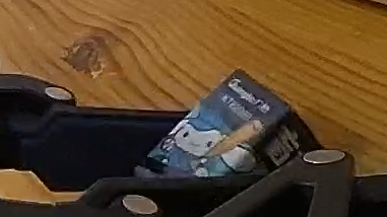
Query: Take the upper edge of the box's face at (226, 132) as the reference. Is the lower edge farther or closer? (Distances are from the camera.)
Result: closer
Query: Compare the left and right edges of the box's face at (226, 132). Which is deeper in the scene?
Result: the left edge
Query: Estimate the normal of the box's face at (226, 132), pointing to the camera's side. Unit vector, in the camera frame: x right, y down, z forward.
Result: (-0.47, -0.67, -0.57)
